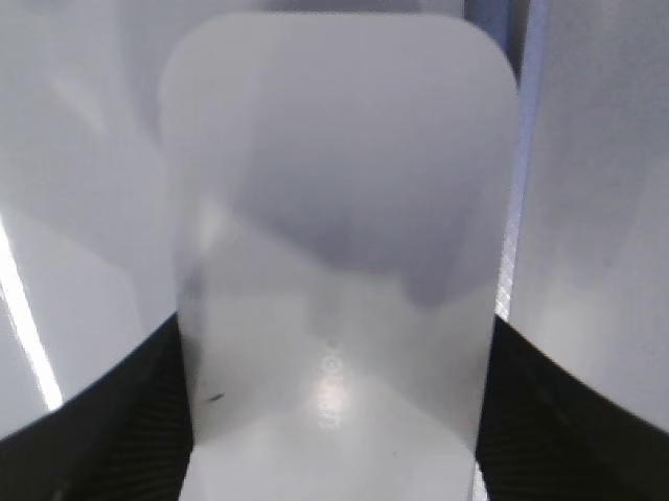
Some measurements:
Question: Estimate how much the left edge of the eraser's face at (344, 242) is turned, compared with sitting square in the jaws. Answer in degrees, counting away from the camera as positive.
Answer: 1

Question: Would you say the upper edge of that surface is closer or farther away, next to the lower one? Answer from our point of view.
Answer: closer

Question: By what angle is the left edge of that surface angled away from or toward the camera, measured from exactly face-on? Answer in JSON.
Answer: {"direction": "toward", "degrees": 1}

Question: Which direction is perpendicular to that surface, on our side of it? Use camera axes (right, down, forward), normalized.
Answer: x=0.00, y=0.34, z=-0.94

